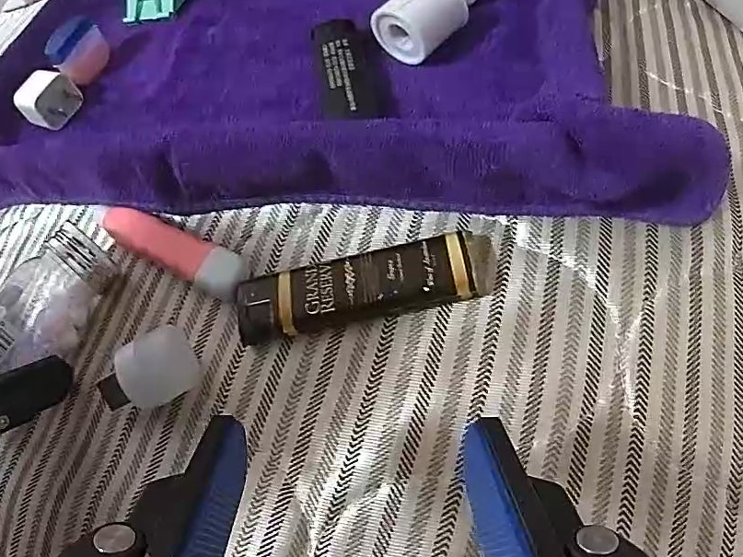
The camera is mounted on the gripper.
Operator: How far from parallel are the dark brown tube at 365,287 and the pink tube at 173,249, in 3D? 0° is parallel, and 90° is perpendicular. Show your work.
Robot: Ends: right 493,256; left 237,318
Axis, left to right (right, down, forward): (0.97, -0.24, -0.10)
Other ends: right 244,285; left 103,213
Other axis, left to right: (0.84, 0.35, -0.42)
Result: 40 degrees
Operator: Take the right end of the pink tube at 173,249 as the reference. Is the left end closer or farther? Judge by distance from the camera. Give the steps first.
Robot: Ends: left 103,213; right 244,285
Axis, right to left (right, down, forward): (-0.84, -0.35, 0.42)
Result: Farther
